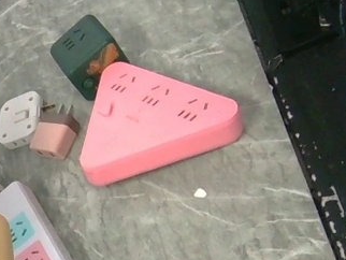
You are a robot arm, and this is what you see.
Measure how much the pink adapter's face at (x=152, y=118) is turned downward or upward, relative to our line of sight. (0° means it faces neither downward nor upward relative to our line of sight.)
42° up
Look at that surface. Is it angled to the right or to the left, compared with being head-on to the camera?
left
